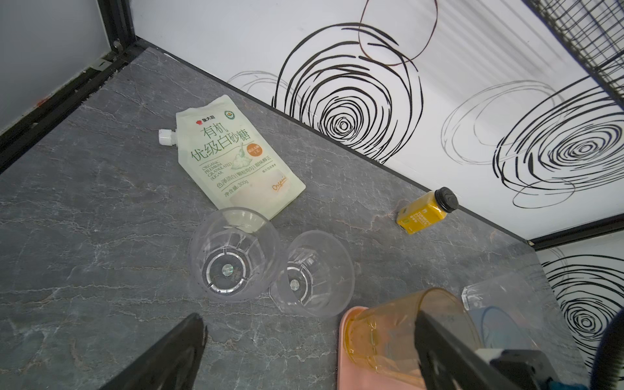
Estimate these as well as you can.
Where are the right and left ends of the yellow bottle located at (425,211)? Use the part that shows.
(454,194) and (399,227)
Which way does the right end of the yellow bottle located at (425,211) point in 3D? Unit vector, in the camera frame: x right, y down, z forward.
(0.45, -0.52, -0.73)
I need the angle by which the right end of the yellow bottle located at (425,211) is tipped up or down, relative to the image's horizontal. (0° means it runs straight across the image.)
Up by 31 degrees.
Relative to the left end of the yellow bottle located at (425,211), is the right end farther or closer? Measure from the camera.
Closer.
